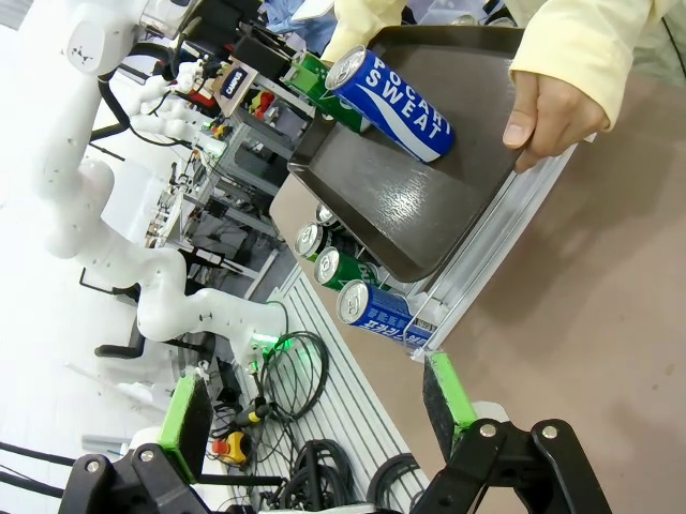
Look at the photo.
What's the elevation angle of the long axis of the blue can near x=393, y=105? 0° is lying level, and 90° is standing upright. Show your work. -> Ends: left x=337, y=60; right x=446, y=153
Axis, right to left (right, down, forward): (-0.76, -0.44, -0.49)
Up: (-0.73, -0.36, -0.58)
Result: 83°
